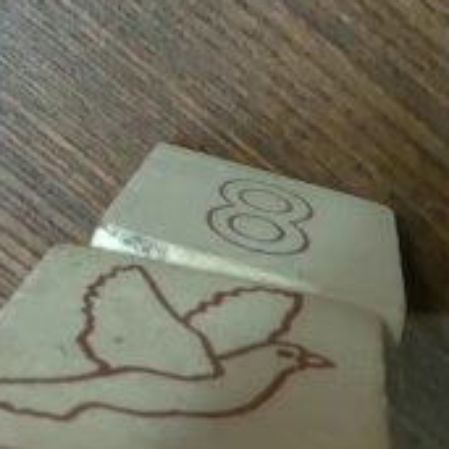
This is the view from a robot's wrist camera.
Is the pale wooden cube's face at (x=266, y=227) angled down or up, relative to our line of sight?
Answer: Up
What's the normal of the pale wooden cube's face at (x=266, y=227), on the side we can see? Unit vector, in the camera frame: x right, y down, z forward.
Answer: (0.24, -0.89, -0.40)
